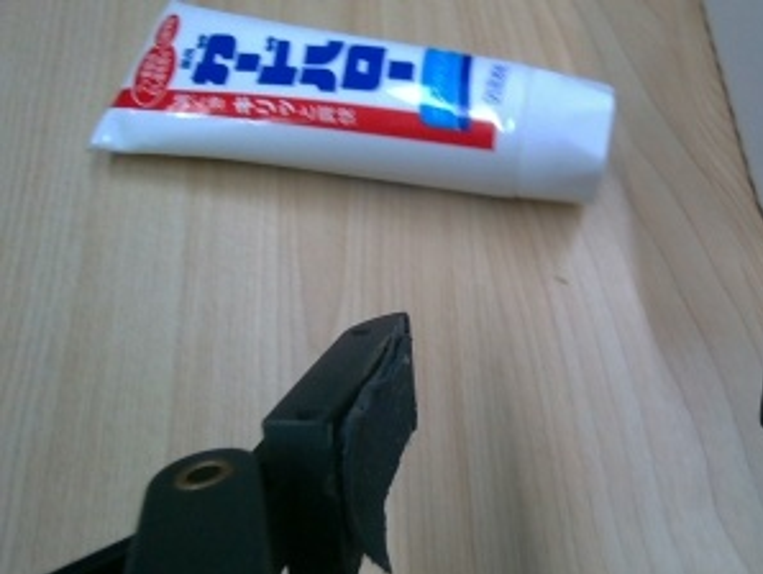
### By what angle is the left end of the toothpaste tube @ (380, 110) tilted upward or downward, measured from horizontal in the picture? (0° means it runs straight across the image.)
Up by 9 degrees

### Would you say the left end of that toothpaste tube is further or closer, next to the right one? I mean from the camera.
Further

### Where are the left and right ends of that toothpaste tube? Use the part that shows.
(84, 64) and (608, 147)

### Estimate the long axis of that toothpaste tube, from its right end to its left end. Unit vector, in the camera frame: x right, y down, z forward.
[-0.93, -0.17, 0.32]

